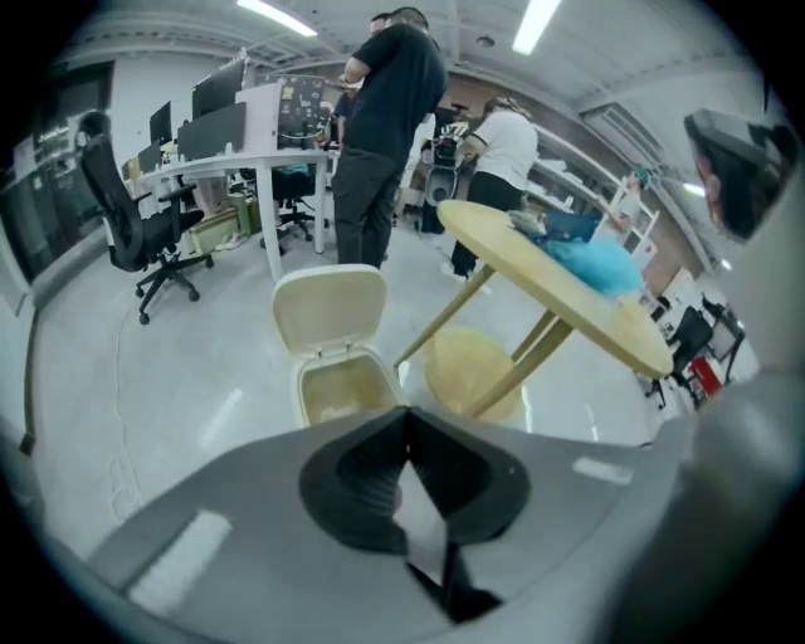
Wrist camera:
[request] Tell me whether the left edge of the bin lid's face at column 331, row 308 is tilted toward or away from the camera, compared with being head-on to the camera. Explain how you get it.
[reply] Normal (right, down, forward): [0.42, 0.79, -0.45]
Result: Toward the camera.
